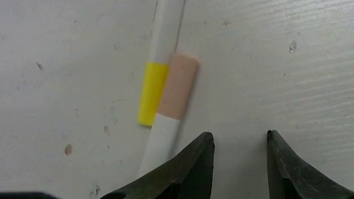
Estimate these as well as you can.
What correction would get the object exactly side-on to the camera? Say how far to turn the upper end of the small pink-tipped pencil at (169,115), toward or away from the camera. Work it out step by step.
Ends: upper (187,56); lower (149,178)
Axis, lower to upper (right, down, forward): (0.29, -0.94, -0.18)
Result: Turn it away from the camera by 14°
